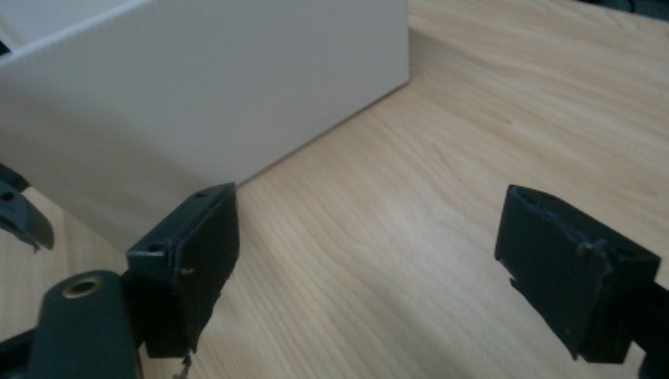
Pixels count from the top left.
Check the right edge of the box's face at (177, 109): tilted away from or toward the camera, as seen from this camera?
Away.
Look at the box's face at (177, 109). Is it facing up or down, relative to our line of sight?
Down.
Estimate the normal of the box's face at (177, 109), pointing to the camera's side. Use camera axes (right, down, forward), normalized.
(0.57, 0.57, -0.59)
